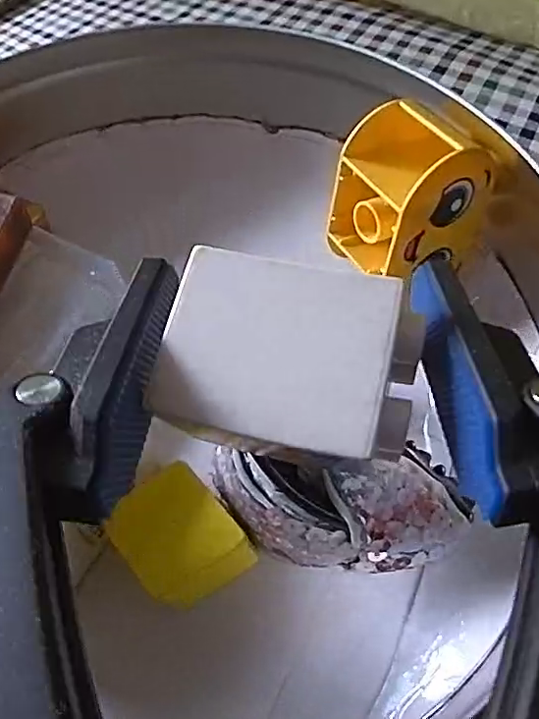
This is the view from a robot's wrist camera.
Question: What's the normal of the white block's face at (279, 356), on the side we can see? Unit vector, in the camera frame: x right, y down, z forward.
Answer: x=-0.13, y=-0.27, z=-0.95

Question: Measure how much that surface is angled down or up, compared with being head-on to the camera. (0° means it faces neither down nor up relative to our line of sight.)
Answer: 16 degrees up

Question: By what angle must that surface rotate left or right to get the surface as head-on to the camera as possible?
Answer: Turn it 7 degrees right

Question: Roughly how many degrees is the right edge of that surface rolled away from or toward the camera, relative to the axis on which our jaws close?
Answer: 6 degrees toward

